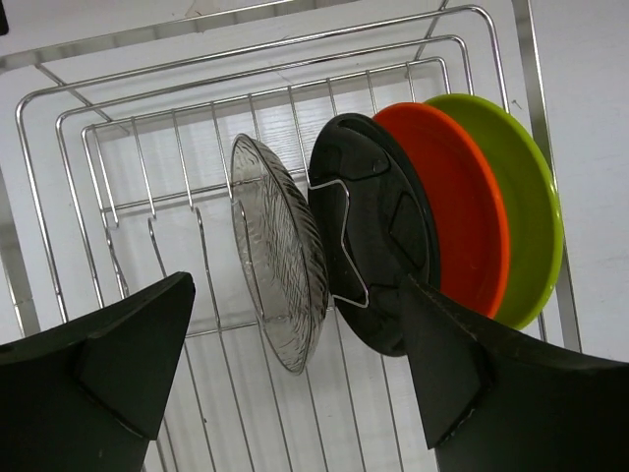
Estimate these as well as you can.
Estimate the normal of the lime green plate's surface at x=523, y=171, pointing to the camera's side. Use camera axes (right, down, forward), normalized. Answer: (-0.90, 0.17, -0.40)
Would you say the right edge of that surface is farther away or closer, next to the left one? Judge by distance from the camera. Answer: Closer
